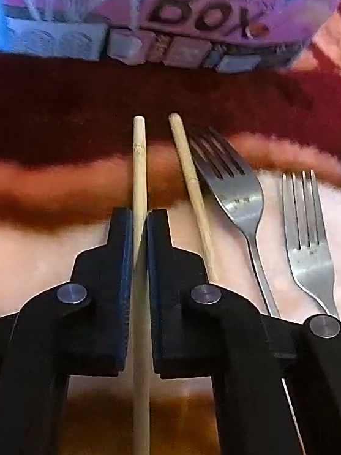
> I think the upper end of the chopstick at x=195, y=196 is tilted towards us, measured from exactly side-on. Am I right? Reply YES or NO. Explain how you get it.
Ends: upper x=173, y=113; lower x=215, y=279
Axis, lower to upper (right, down, forward): x=-0.21, y=-0.96, z=0.20
Result: NO
